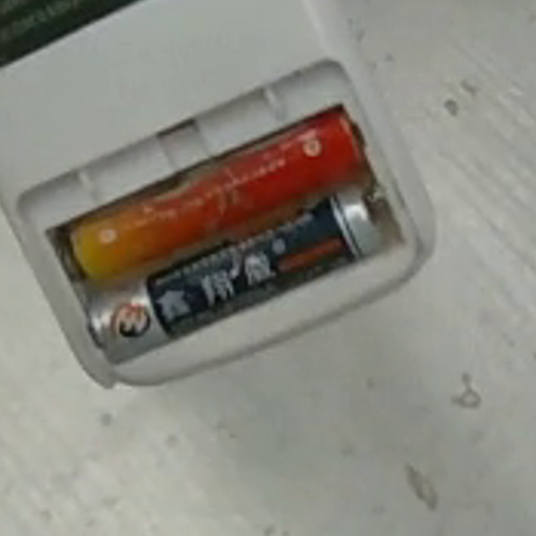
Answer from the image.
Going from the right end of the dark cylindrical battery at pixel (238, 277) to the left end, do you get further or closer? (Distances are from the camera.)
further
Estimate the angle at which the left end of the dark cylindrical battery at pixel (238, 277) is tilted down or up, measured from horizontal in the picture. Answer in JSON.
{"direction": "down", "degrees": 24}
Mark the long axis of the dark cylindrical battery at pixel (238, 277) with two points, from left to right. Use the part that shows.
(95, 339) and (379, 216)
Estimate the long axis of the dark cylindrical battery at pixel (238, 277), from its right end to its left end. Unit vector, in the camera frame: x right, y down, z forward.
(-0.91, 0.39, 0.16)
